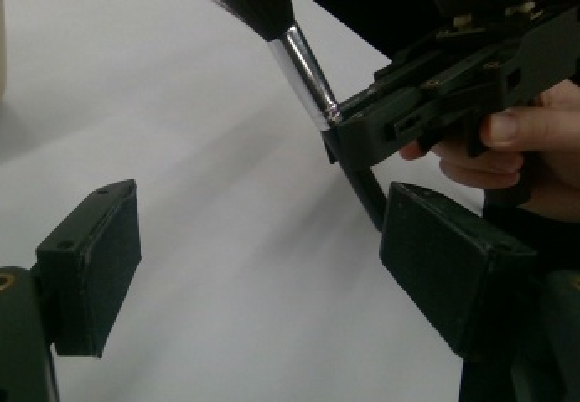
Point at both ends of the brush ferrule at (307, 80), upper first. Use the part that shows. (280, 34) and (334, 125)
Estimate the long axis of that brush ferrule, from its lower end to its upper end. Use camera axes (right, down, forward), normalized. x=-0.50, y=-0.67, z=-0.56
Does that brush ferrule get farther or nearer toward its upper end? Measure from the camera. Nearer
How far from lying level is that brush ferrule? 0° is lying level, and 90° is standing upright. 28°
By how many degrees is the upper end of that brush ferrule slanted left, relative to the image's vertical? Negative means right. 31
